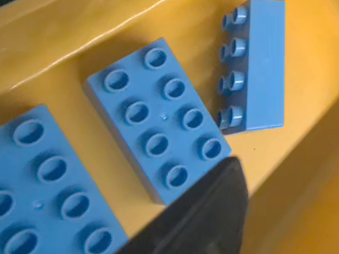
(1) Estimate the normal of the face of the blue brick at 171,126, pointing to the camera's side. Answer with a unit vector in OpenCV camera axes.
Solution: [0.19, -0.05, -0.98]
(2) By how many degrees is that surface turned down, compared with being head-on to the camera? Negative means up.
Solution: -3
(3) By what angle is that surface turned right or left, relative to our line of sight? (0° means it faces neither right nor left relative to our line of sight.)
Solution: Right by 11 degrees
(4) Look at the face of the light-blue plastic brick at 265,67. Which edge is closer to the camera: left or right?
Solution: Left
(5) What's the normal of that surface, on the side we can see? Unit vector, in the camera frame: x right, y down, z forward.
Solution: [0.24, -0.02, -0.97]
